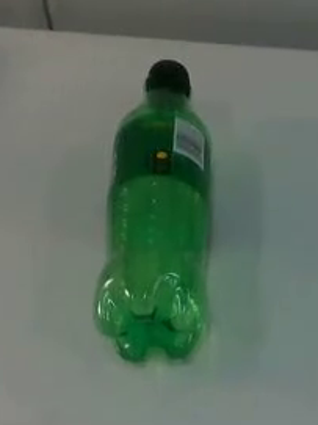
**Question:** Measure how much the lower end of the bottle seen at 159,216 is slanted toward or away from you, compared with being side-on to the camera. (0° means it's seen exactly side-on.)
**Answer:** Toward by 44°

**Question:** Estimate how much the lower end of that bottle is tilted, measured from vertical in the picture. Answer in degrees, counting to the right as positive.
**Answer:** -3

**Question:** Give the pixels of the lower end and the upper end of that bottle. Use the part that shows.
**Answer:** 150,362 and 168,61

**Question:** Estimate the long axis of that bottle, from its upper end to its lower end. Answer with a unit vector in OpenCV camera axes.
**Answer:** [-0.05, 0.73, -0.68]

